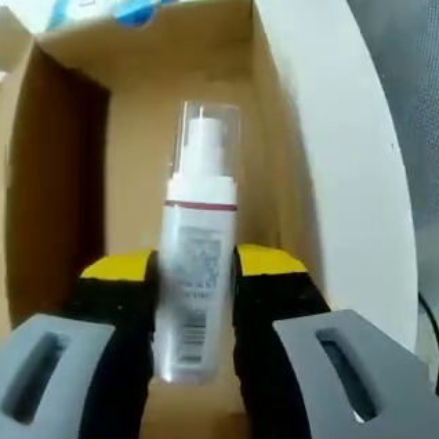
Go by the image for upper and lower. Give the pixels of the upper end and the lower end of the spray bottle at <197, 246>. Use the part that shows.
<209, 104> and <183, 384>

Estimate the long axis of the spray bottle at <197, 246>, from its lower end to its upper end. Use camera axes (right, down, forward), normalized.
[0.07, -0.99, 0.08]

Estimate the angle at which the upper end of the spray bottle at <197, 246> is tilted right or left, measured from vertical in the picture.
Right by 5°

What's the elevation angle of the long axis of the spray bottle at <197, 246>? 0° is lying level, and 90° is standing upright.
1°

